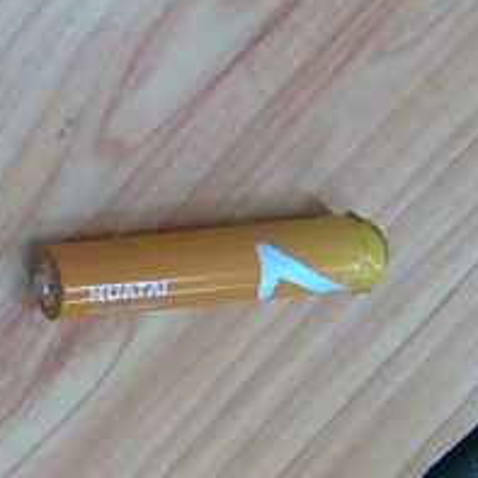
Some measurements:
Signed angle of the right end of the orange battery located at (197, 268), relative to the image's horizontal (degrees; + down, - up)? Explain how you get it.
Ends: right (387, 249); left (32, 284)
Result: -6
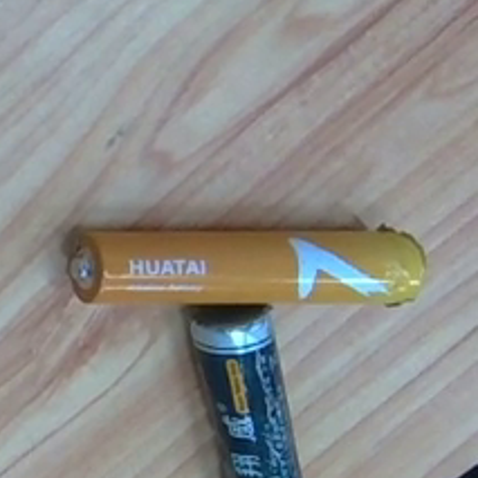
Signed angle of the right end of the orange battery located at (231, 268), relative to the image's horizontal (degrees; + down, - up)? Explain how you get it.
Ends: right (425, 272); left (70, 264)
Result: 1
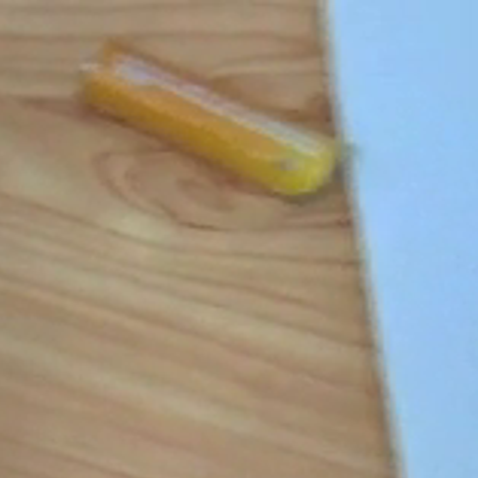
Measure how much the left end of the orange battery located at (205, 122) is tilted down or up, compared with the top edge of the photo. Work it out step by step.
Ends: left (86, 66); right (329, 180)
Result: Up by 25°
